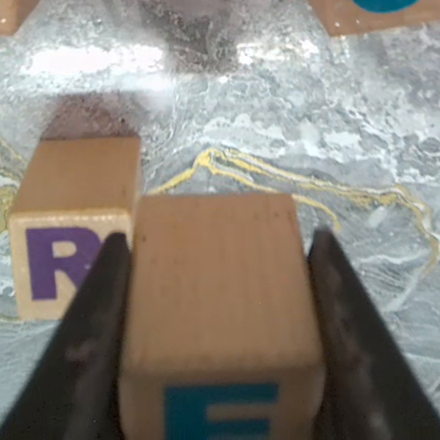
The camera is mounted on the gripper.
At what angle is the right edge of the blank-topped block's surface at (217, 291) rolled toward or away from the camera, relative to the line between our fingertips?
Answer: away from the camera by 2°
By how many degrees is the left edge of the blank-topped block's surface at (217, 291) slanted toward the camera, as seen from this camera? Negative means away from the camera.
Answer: 2
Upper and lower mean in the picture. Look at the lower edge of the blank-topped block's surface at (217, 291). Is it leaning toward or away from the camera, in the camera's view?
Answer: toward the camera
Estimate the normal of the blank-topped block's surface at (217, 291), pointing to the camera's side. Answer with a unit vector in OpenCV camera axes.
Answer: (0.03, -0.72, -0.69)
